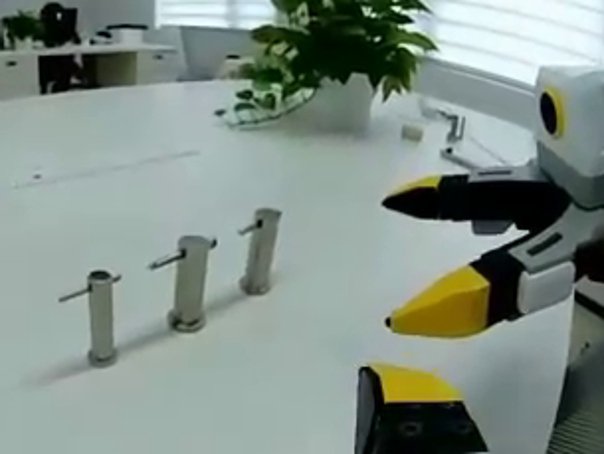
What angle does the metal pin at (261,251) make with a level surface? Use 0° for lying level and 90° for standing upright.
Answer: 87 deg
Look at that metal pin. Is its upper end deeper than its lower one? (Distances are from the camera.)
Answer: no
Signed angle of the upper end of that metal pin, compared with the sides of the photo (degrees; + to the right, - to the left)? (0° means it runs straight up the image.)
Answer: 8
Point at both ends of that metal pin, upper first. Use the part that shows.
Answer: (266,208) and (254,295)
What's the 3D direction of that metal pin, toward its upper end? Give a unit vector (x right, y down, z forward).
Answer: x=0.15, y=-0.90, z=-0.41
